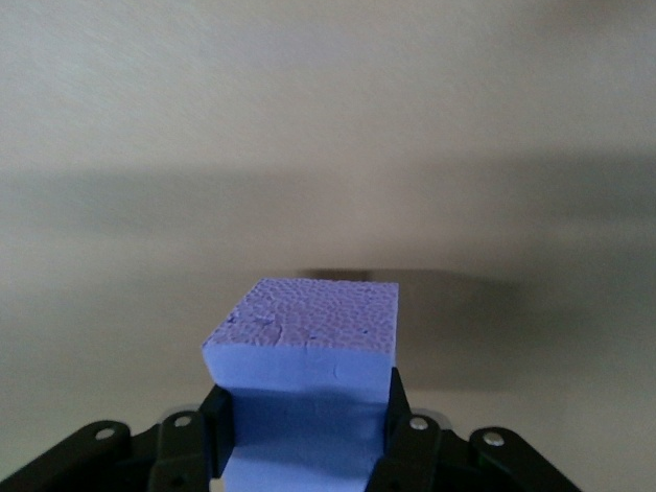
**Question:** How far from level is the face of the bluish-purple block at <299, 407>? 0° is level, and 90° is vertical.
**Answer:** 4 deg.

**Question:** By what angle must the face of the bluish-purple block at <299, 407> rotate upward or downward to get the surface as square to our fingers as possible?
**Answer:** Turn it 11 deg upward.

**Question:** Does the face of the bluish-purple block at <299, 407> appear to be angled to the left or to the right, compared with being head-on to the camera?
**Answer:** To the left.

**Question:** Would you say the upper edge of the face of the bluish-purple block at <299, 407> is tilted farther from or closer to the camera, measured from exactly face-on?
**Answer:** Closer to the camera.

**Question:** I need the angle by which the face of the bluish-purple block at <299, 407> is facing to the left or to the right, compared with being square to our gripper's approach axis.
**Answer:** 7 deg to the left.

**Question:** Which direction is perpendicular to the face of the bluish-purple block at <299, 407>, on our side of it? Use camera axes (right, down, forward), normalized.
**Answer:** (-0.14, 0.28, -0.95)

